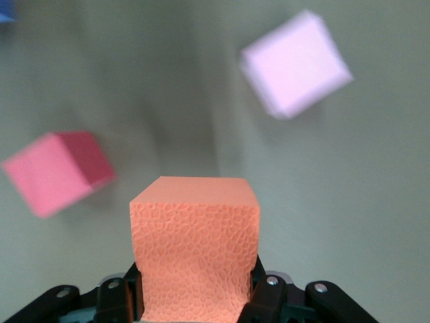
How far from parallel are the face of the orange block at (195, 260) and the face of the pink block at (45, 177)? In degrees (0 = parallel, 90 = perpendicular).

3°

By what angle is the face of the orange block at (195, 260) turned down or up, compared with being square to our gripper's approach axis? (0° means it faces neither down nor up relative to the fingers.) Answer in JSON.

{"direction": "down", "degrees": 1}

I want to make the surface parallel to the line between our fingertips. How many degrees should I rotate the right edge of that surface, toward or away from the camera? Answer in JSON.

{"turn": "none", "degrees": 0}

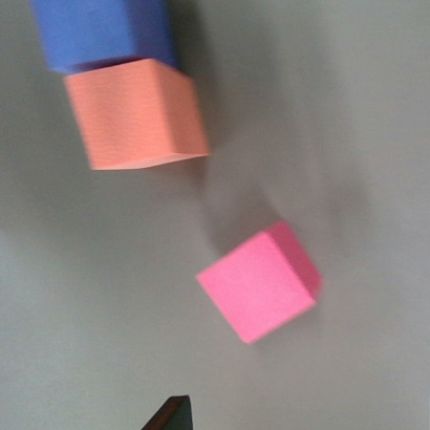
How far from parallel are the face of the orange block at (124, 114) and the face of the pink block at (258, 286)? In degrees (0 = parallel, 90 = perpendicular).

3°

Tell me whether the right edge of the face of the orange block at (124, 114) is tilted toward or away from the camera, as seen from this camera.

Toward

